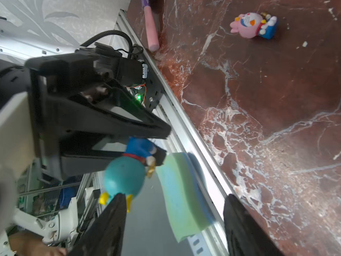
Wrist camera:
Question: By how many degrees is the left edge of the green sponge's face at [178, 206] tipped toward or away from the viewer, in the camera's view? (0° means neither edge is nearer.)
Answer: away by 50°

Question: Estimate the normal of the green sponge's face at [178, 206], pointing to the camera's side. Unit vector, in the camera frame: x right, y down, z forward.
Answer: (-0.77, 0.03, -0.64)

